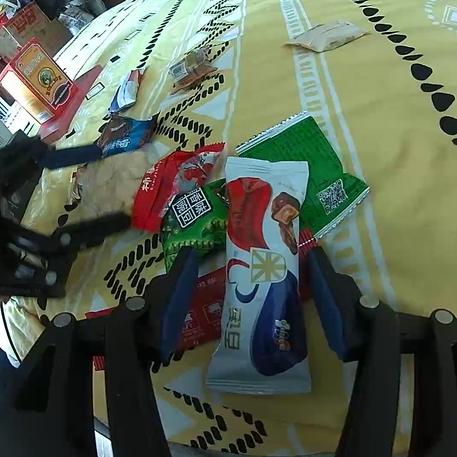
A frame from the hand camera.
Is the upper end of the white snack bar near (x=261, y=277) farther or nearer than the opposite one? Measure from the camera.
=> Farther
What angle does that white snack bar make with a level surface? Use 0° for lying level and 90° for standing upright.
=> 3 deg
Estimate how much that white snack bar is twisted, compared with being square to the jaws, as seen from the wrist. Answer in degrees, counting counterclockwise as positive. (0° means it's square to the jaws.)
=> -2
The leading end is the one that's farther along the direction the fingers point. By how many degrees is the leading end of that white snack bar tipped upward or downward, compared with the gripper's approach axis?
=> Up by 48 deg
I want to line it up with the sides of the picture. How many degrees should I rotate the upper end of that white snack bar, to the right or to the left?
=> Turn it left by 1 deg
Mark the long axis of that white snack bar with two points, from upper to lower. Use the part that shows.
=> (x=263, y=157) and (x=257, y=394)
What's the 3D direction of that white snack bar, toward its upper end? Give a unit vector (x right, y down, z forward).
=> [0.07, -0.95, 0.31]
